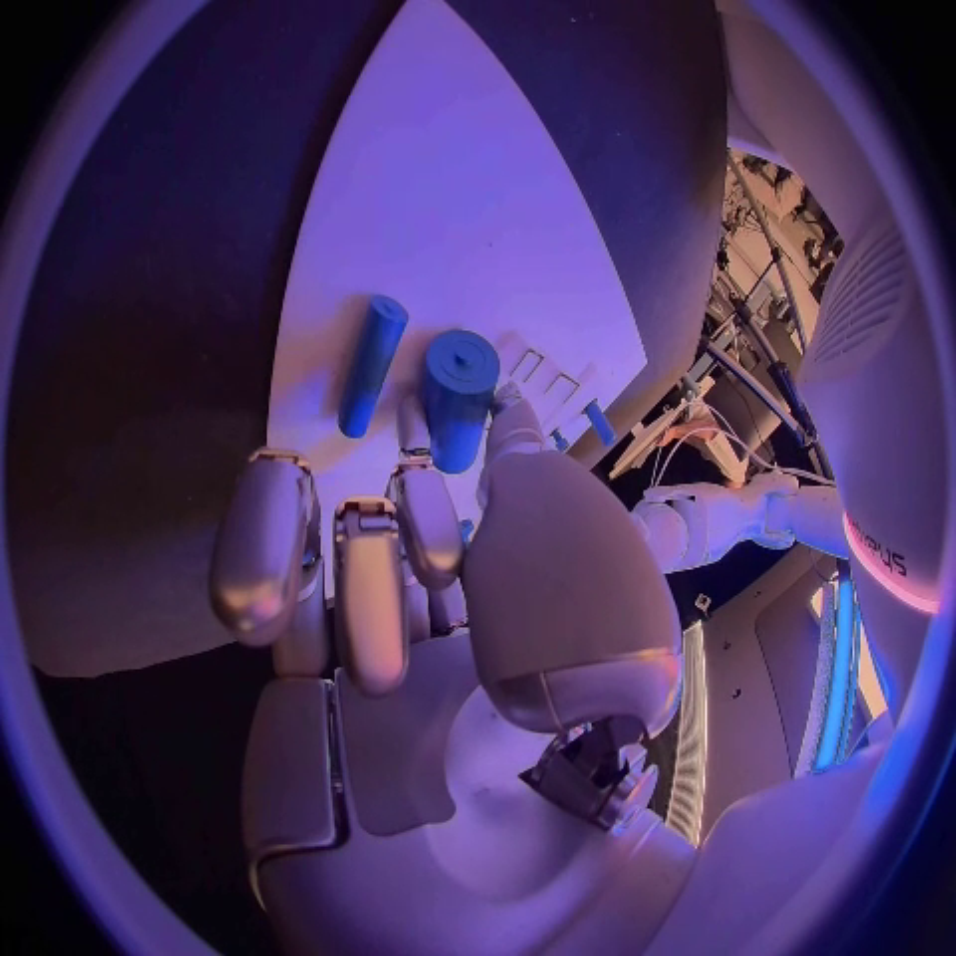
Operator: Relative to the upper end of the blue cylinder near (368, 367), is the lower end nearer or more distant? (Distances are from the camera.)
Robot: more distant
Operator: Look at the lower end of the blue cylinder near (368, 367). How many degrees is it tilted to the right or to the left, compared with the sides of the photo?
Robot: left by 18 degrees
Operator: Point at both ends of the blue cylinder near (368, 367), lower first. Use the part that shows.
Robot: (347, 436) and (392, 299)
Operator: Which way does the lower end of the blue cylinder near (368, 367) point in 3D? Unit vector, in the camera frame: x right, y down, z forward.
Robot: x=-0.55, y=0.59, z=0.59
